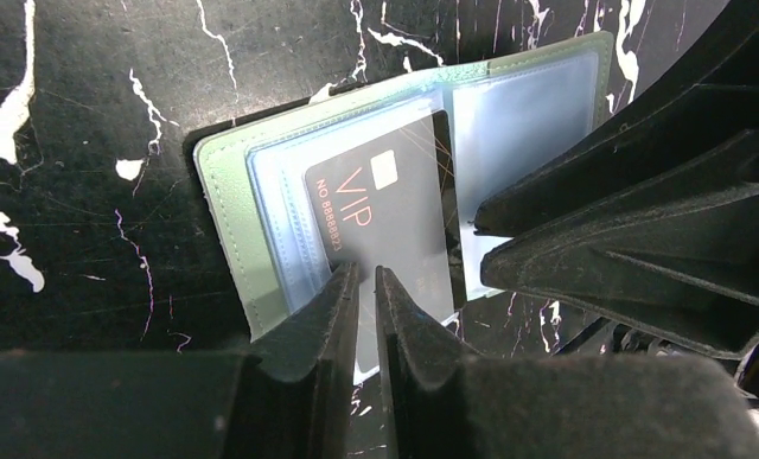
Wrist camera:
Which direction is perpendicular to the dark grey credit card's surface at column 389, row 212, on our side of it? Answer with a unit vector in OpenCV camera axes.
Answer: (0.56, 0.29, -0.77)
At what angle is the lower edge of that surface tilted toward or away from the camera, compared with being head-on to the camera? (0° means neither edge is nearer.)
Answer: 19° away
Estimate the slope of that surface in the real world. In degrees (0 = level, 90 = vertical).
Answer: 5°
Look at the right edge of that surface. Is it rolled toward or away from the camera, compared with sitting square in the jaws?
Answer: Away
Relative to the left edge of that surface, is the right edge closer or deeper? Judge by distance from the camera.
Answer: Deeper
